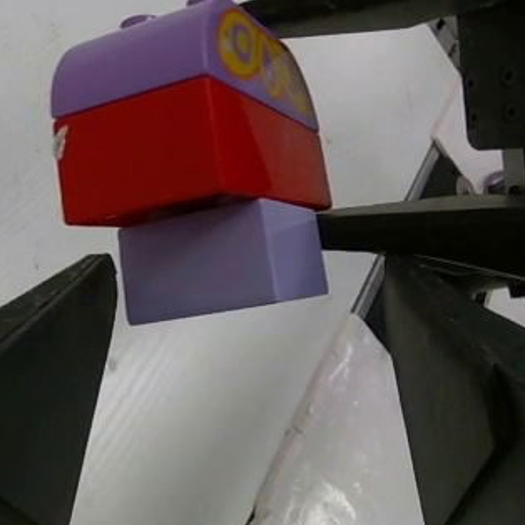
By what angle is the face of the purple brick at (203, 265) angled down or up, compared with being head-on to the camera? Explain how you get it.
Normal (right, down, forward): [-0.35, 0.07, -0.93]
Result: Down by 5°.
